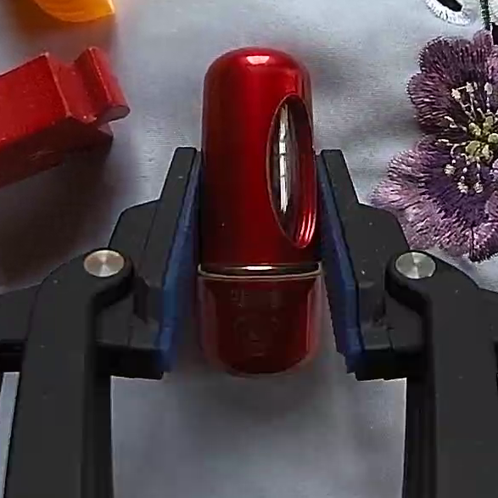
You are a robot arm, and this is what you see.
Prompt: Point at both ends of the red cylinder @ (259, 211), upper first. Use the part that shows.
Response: (257, 47) and (262, 373)

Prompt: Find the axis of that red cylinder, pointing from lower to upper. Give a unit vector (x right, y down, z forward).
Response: [-0.01, -1.00, -0.05]

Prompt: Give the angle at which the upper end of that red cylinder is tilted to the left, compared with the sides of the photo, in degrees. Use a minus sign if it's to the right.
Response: 1

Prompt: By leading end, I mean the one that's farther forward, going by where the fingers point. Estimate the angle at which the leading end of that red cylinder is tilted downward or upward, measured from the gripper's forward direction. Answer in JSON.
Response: {"direction": "up", "degrees": 54}

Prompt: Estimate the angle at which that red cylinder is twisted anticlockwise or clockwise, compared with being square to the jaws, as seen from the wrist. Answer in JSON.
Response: {"direction": "anticlockwise", "degrees": 1}

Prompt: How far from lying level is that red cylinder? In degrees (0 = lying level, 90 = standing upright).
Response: 2 degrees

